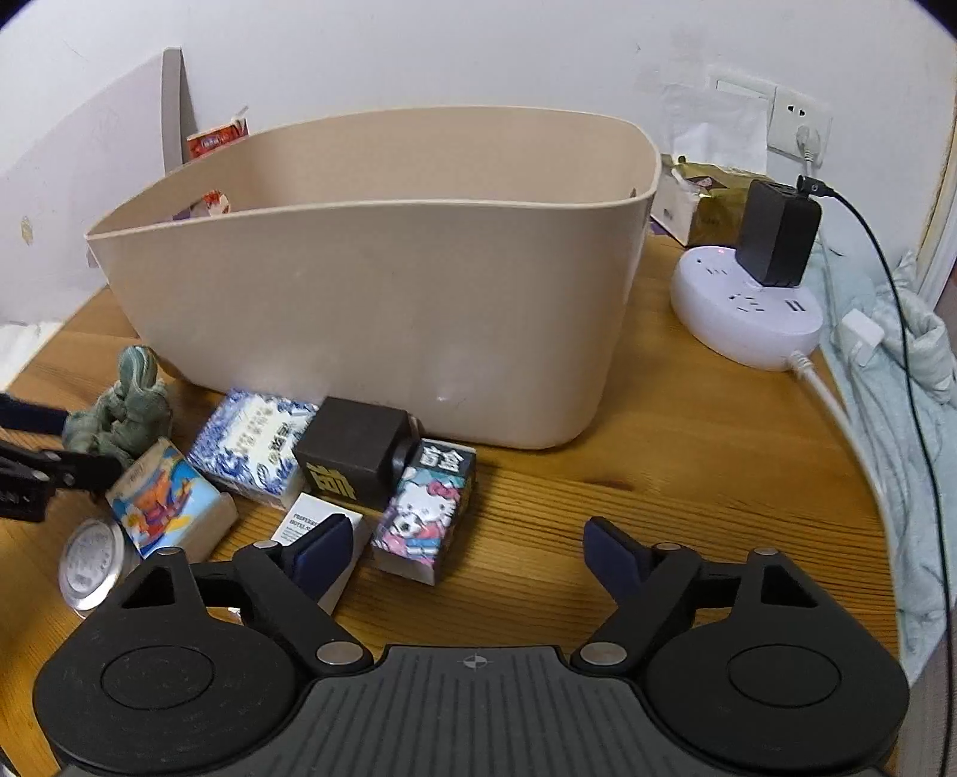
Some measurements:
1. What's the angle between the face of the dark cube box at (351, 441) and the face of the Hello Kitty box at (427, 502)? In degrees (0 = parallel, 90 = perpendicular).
2 deg
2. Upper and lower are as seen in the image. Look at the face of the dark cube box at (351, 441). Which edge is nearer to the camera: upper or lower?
the lower edge
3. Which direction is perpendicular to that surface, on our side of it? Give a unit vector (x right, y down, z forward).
(-0.06, -0.70, -0.71)
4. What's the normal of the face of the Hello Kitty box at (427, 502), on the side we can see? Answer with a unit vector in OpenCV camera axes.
(-0.06, -0.72, -0.69)
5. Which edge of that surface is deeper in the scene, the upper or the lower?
the upper edge
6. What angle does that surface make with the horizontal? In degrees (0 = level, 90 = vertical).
2 deg
